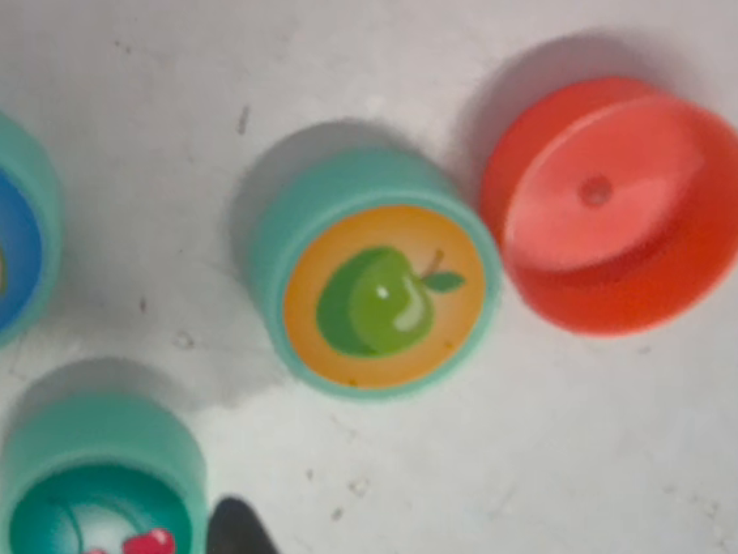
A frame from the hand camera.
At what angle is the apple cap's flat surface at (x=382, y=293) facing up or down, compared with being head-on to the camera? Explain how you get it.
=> Normal (right, down, forward): [0.29, 0.51, -0.81]
Result: 33° down.
